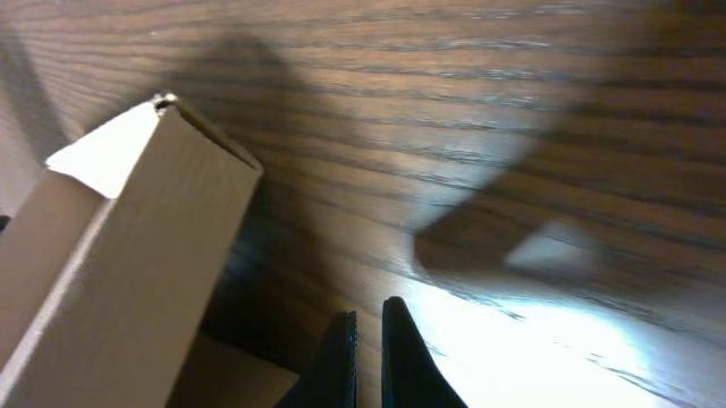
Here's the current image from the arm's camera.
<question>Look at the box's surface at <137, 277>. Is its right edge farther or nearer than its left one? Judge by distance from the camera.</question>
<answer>farther</answer>
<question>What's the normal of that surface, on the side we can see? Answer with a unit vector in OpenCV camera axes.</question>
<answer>(0.80, 0.05, -0.59)</answer>
